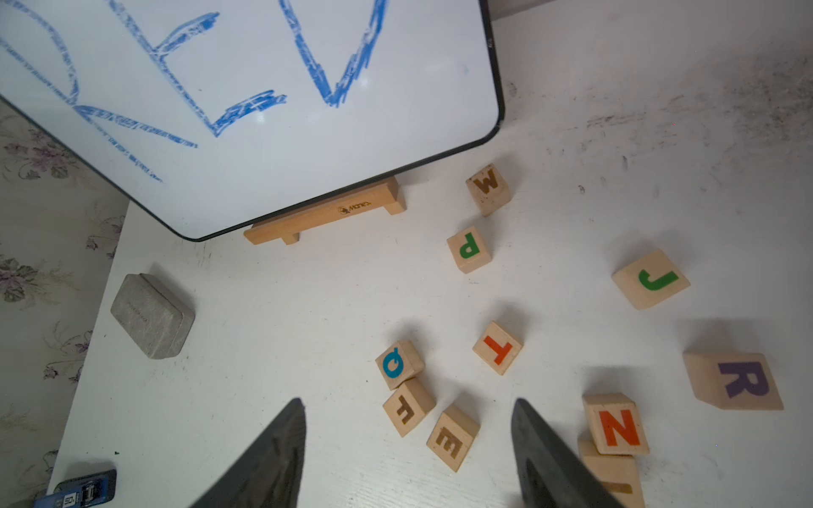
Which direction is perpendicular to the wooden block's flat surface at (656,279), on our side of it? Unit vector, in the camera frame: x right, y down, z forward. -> [-0.38, -0.22, -0.90]
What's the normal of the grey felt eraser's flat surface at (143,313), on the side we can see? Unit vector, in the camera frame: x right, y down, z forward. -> [-0.36, -0.26, -0.90]
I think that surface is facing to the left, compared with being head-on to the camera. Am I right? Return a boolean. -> true
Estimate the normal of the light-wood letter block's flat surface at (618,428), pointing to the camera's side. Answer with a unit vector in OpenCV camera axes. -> [-0.37, -0.23, -0.90]
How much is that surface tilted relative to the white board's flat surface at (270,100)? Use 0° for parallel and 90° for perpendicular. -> 66°
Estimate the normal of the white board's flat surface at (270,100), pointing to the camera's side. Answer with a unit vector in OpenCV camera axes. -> [-0.06, 0.77, -0.63]
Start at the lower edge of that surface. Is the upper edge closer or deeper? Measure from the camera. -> closer
